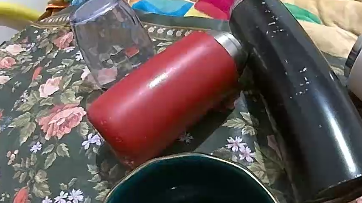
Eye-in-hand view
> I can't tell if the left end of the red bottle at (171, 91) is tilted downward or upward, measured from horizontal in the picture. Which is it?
Downward.
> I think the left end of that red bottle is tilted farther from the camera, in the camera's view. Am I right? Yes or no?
No.
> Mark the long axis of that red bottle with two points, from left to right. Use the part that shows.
(107, 145) and (237, 41)
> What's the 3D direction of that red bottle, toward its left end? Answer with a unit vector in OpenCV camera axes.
[-0.72, 0.61, -0.33]
